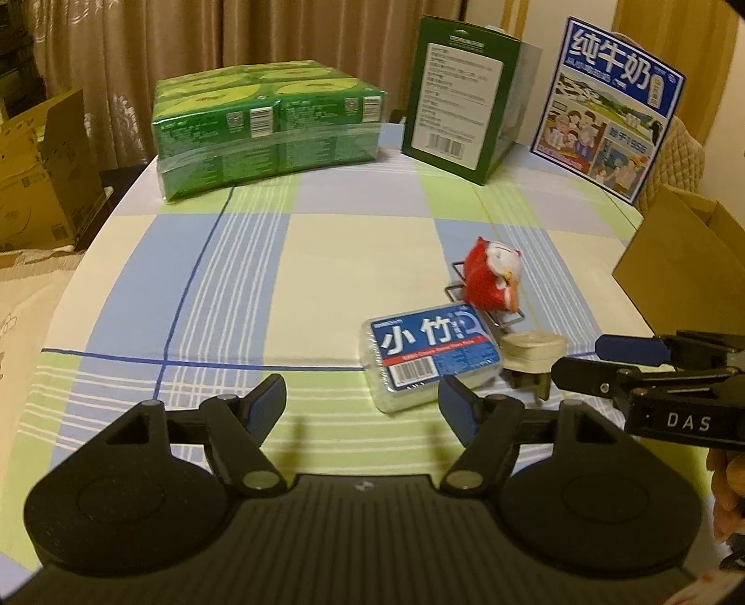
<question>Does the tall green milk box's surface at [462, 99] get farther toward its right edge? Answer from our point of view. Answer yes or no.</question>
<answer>No</answer>
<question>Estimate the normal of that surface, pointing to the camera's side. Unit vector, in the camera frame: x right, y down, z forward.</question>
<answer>(-0.51, 0.60, -0.61)</answer>
